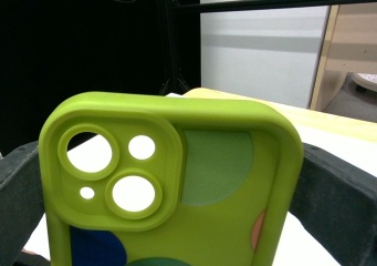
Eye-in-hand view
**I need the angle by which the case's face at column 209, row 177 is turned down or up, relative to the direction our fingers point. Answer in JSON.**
{"direction": "down", "degrees": 2}

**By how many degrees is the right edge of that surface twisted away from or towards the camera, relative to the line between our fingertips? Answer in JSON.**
{"direction": "towards", "degrees": 1}

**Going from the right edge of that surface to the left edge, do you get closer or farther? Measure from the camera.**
closer

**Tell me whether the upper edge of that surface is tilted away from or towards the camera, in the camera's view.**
towards

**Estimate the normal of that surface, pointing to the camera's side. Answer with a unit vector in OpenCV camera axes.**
(0.17, 0.33, -0.93)

